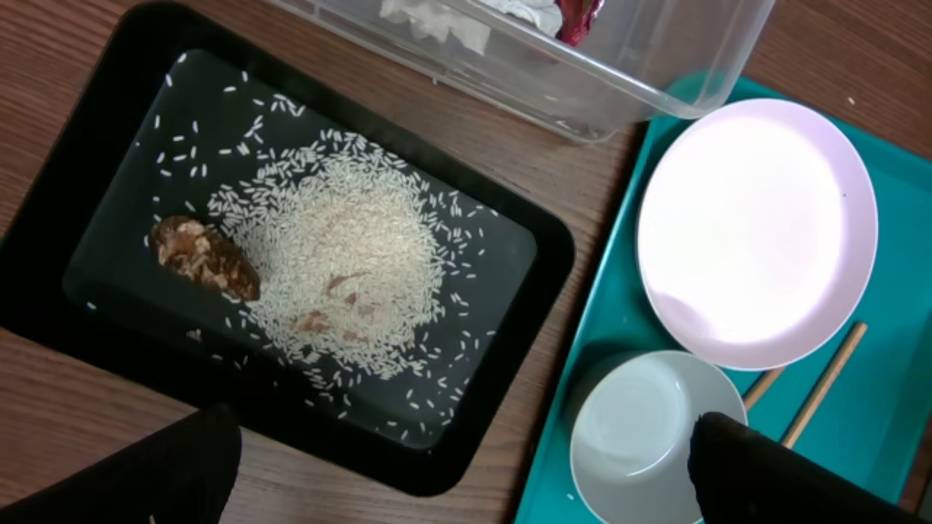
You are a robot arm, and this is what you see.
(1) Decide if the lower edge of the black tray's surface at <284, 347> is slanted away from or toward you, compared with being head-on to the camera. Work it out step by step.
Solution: Normal (right, down, forward): x=0.17, y=0.09, z=-0.98
Result: away
